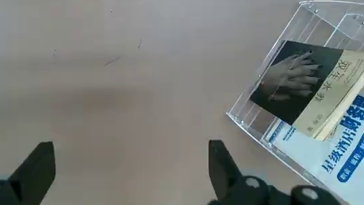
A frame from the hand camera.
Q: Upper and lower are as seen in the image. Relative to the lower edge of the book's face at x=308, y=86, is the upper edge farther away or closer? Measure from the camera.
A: farther away
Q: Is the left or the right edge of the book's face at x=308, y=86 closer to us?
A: right
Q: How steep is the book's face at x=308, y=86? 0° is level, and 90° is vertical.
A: 83 degrees
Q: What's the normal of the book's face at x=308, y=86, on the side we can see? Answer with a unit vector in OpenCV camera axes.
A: [-0.80, -0.46, -0.38]
